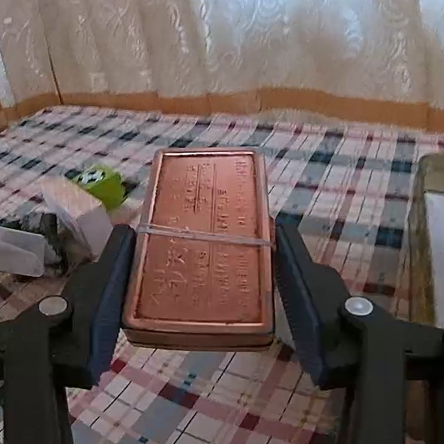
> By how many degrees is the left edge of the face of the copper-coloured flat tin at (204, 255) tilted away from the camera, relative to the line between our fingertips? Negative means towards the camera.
4
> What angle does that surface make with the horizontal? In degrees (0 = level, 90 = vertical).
17°.
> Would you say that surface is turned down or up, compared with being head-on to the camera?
Up.
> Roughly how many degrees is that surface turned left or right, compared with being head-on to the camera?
4° left.
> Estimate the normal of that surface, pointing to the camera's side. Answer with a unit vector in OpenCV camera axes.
(-0.03, -0.58, -0.81)
